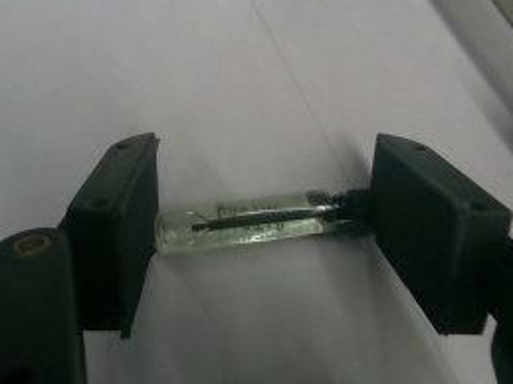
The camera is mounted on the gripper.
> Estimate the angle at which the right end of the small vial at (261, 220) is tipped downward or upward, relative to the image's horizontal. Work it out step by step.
Ends: right (370, 207); left (156, 232)
Result: 7° up
